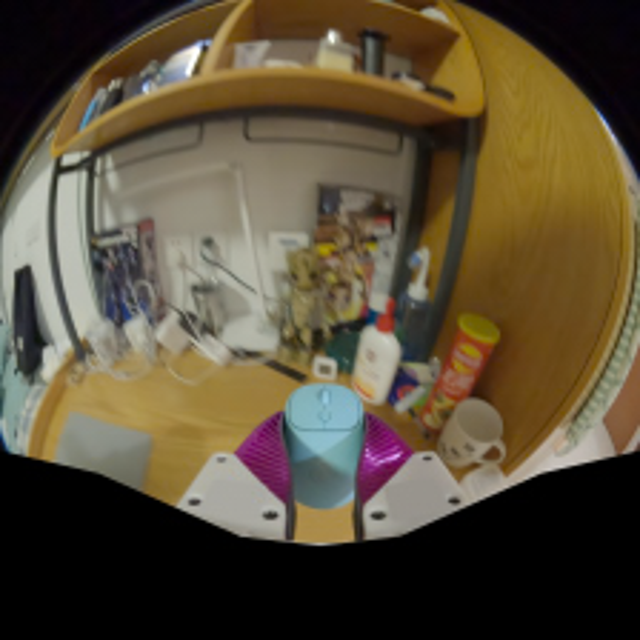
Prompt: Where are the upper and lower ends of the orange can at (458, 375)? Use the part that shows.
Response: (486, 319) and (424, 427)

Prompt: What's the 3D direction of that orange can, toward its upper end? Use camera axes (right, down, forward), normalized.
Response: x=0.12, y=-0.84, z=-0.53

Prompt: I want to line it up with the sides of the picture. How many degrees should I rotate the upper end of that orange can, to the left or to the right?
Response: turn it left by 30 degrees

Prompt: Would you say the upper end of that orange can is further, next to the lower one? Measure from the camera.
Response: no

